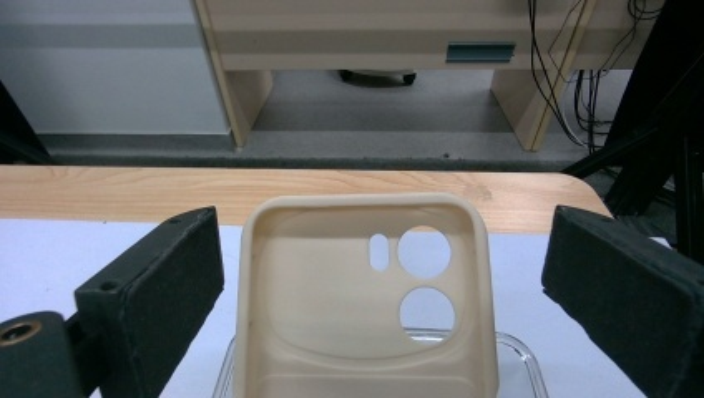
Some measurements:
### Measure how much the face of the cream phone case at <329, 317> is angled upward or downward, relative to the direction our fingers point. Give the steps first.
Normal (right, down, forward): x=-0.02, y=-0.23, z=-0.97
Fingers: x=-0.01, y=-0.31, z=0.95
Result: 31 degrees up

